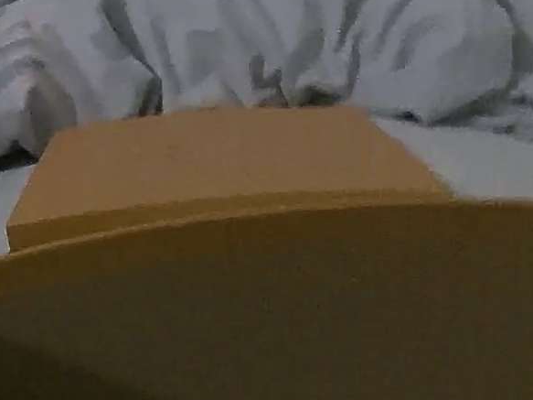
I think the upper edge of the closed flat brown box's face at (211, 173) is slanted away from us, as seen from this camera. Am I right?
Yep
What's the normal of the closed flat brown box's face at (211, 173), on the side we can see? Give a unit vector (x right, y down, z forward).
[-0.03, -0.93, -0.37]
